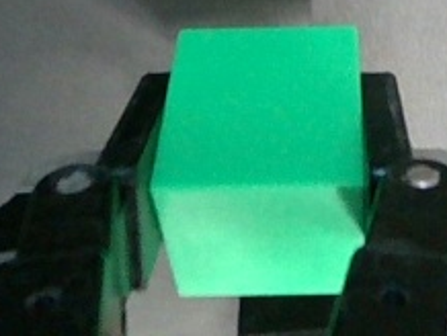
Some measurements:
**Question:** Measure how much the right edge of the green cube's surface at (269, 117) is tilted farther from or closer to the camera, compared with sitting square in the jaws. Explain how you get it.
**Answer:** Normal (right, down, forward): [-0.09, -0.52, -0.85]
Line between the fingertips: [0.99, 0.00, -0.12]
Result: farther by 1 degree

